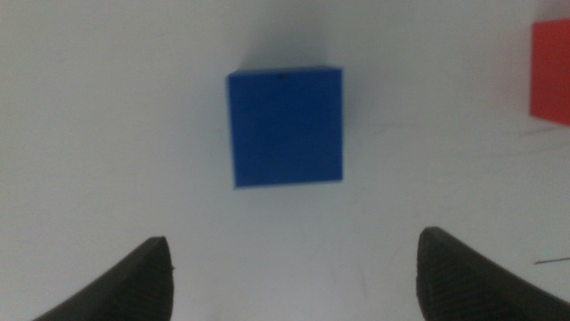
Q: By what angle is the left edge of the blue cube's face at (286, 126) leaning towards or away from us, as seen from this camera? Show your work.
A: Normal (right, down, forward): [0.02, 0.18, -0.98]
Result: Towards by 1 degree.
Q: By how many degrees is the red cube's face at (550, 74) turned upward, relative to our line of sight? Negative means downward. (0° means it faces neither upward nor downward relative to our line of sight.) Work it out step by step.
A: Normal (right, down, forward): [-1.00, 0.09, 0.03]
Result: -5
